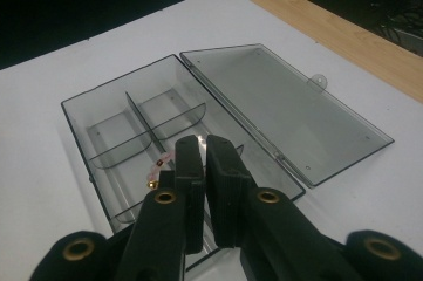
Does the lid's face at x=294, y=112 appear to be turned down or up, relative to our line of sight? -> Up
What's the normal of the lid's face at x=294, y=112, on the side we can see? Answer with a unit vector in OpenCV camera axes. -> (0.04, -0.56, -0.83)
